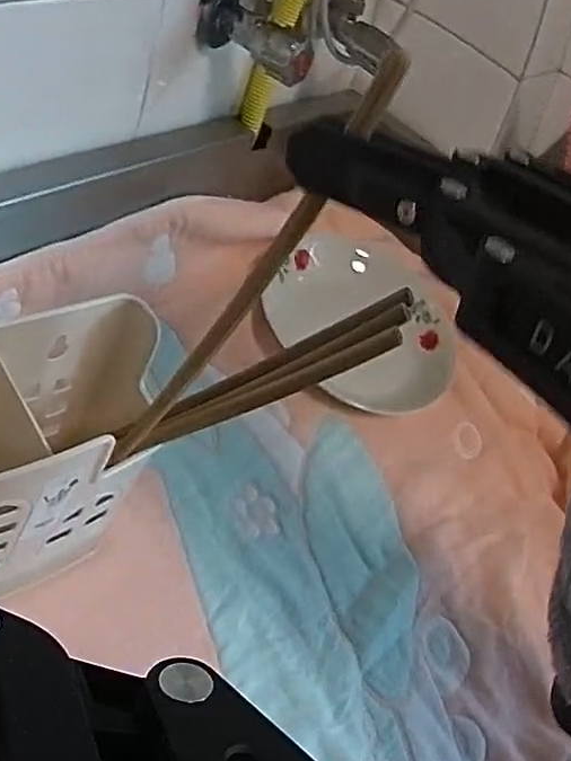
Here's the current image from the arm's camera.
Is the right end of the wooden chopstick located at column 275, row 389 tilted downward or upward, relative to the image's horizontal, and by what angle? 22 degrees upward.
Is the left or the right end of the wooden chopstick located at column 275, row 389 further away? The left end.
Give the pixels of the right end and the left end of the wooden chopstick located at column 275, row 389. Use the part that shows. column 403, row 333 and column 143, row 440
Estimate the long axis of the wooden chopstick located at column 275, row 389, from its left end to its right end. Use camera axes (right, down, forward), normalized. [0.85, -0.32, -0.41]
